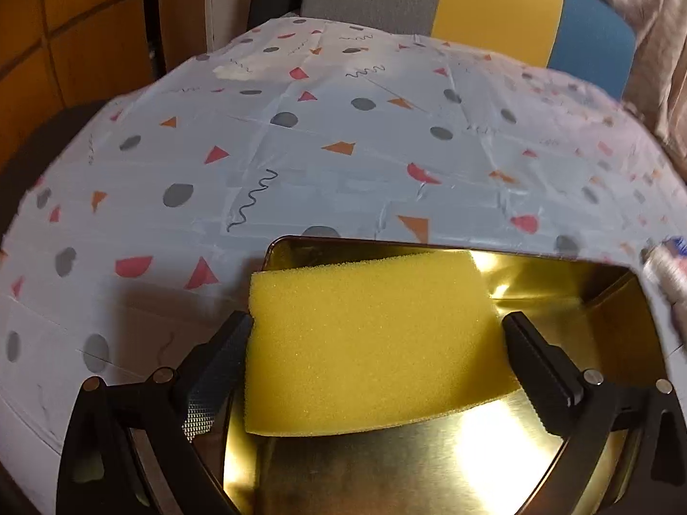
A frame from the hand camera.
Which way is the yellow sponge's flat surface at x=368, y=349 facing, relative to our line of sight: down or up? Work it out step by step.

Normal (right, down, forward): x=-0.04, y=-0.54, z=-0.84
Result: Up

